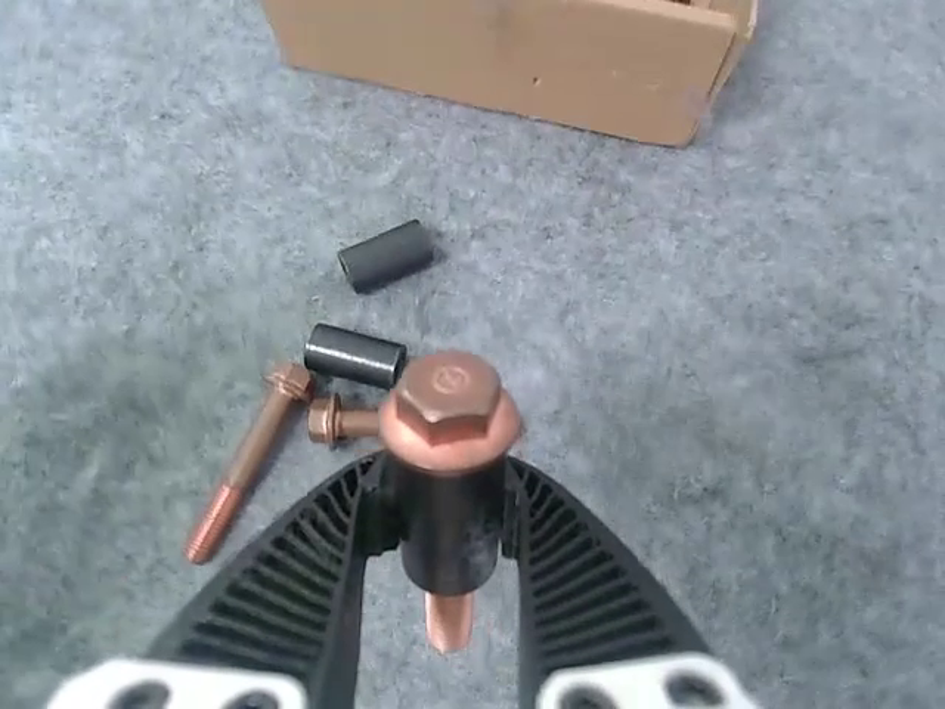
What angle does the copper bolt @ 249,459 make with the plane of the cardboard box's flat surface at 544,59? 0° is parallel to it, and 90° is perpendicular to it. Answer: 79°.
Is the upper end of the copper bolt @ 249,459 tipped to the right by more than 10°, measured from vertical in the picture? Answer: Yes.
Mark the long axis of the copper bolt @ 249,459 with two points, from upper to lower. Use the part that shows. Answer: 299,365 and 194,563
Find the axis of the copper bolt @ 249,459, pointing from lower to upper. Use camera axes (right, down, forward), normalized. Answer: [0.42, -0.89, 0.20]
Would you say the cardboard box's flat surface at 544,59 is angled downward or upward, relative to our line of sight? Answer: Down.
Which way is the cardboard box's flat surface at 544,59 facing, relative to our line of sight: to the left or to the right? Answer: Left.
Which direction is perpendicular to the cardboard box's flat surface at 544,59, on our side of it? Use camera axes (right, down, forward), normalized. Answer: [-0.26, 0.91, -0.32]
